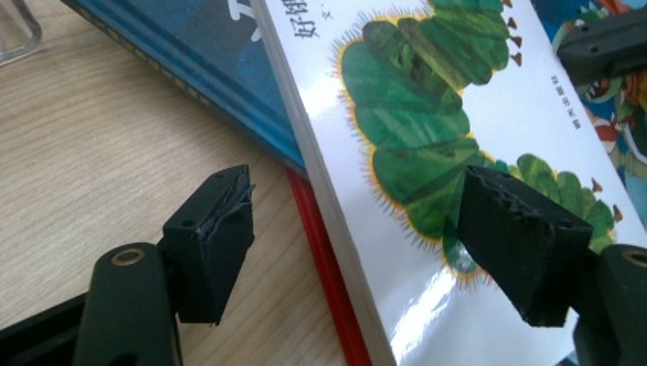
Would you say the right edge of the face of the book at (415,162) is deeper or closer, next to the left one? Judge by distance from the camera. Deeper
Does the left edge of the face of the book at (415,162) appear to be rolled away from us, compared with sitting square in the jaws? No
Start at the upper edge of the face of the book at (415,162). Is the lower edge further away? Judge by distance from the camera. No
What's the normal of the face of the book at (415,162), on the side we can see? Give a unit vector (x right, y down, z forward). x=0.32, y=-0.24, z=-0.91
